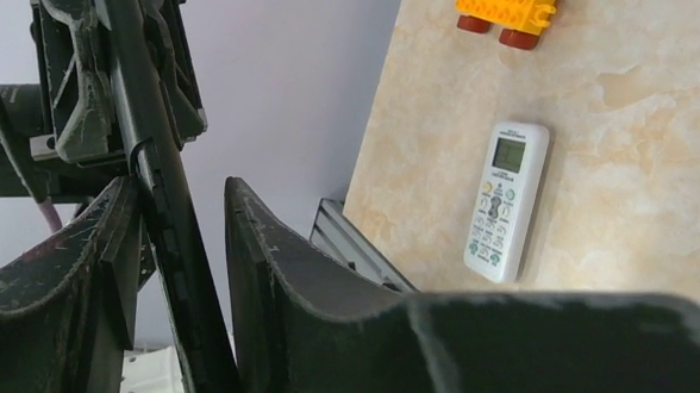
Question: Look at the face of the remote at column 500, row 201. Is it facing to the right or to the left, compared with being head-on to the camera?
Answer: left

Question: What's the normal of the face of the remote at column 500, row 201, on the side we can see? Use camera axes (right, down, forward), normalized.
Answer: (-0.86, -0.11, -0.50)

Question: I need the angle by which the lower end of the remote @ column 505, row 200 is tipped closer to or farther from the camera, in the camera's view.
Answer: 7 degrees farther

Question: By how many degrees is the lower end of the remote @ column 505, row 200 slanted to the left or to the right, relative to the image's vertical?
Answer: 15 degrees left

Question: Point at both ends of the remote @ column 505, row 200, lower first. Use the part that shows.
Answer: column 484, row 278 and column 525, row 123

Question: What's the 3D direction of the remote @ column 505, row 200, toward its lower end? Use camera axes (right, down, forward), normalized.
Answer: (-0.23, 0.96, 0.18)

